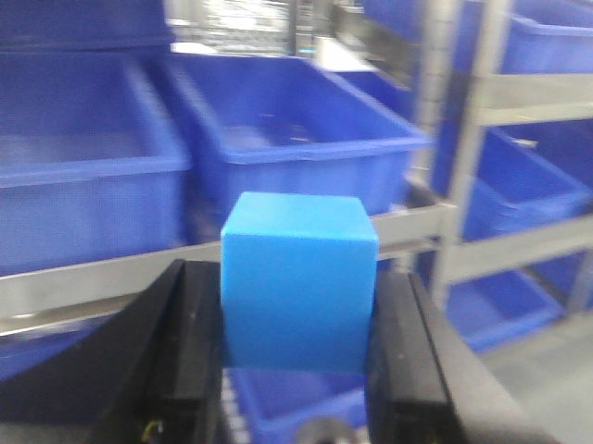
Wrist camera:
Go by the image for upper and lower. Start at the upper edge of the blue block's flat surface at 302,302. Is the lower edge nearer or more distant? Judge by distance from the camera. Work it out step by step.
Normal (right, down, forward): x=0.00, y=0.40, z=-0.92
Result: More distant.
